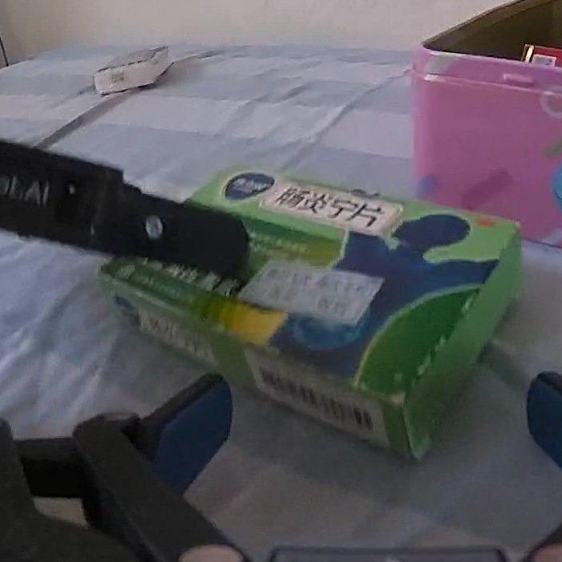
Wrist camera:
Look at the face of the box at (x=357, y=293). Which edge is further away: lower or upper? upper
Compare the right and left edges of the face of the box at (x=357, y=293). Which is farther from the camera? left
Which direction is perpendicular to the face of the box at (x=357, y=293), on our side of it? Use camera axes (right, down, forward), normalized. [-0.22, -0.72, -0.66]
